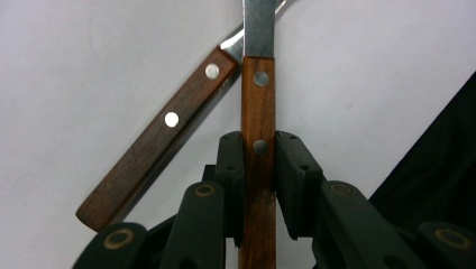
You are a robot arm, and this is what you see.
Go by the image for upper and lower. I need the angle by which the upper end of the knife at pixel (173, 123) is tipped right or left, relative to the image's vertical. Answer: 39° right.
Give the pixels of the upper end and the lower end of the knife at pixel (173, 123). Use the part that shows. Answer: (247, 32) and (90, 227)
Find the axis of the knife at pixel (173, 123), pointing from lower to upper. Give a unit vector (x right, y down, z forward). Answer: x=0.64, y=-0.77, z=-0.05
